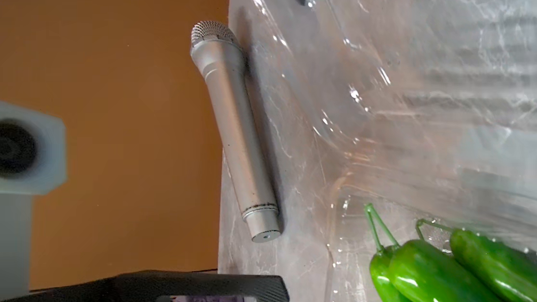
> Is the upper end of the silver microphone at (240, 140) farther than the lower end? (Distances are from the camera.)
yes
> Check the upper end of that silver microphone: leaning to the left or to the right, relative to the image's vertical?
to the left
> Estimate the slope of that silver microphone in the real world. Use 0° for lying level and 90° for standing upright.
3°
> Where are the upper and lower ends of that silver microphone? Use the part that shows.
(210, 20) and (265, 241)
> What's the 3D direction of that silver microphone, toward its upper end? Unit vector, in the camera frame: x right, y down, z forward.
x=-0.18, y=-0.84, z=0.51
